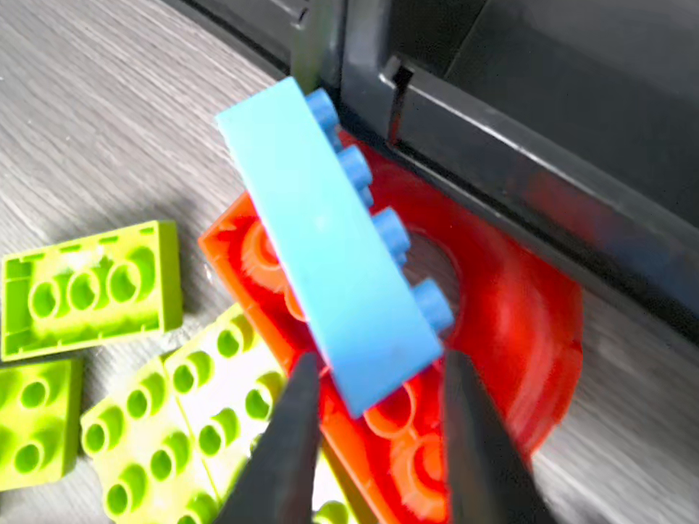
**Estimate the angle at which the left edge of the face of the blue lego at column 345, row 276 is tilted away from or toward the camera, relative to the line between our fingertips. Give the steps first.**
Normal (right, down, forward): x=-0.05, y=-0.16, z=-0.99
Line between the fingertips: x=1.00, y=0.01, z=-0.06
Result: toward by 1 degree

